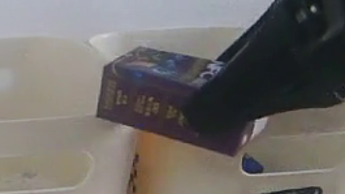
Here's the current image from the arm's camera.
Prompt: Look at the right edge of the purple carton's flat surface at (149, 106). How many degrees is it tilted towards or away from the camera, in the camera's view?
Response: 30 deg towards

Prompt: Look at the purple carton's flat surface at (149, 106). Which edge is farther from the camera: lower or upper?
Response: Lower

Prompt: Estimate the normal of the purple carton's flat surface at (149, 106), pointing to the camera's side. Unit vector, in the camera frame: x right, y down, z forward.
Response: [-0.45, 0.27, -0.85]

